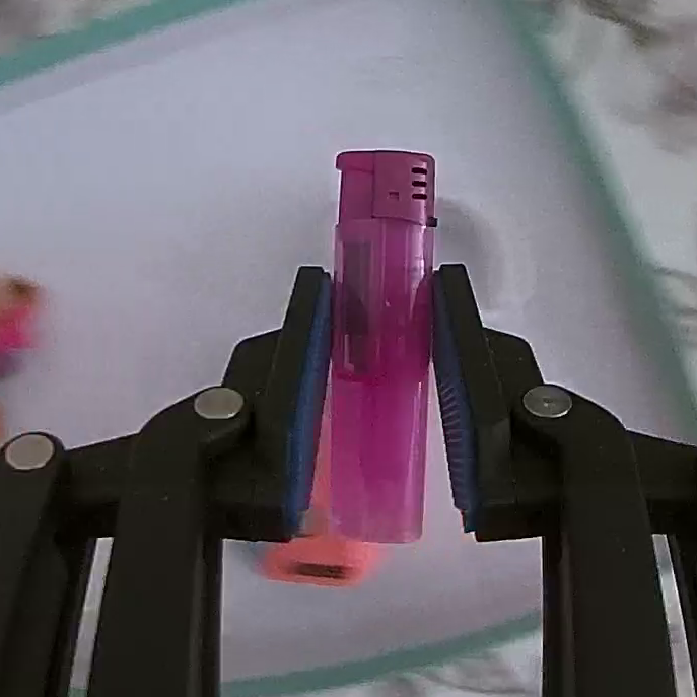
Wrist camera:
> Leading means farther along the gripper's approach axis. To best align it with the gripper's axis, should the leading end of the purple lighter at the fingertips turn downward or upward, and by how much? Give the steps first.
Ends: upper [391, 151]; lower [369, 542]
Axis, lower to upper (right, down, forward): x=0.05, y=-0.97, z=-0.22
Fingers: x=0.03, y=-0.58, z=0.81
Result: turn it 67° down
